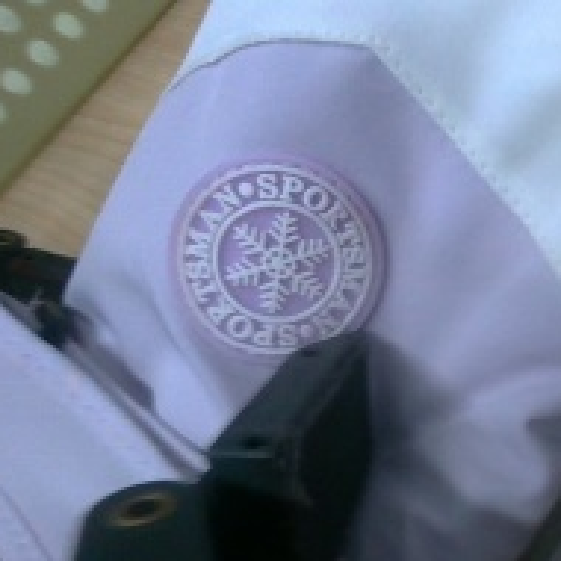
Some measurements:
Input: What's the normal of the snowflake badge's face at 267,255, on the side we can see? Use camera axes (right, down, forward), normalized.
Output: (-0.30, -0.02, -0.95)
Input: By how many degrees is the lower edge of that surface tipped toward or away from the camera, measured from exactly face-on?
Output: 3 degrees toward
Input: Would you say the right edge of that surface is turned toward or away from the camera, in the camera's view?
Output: toward
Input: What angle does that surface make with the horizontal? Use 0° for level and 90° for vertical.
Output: 37 degrees
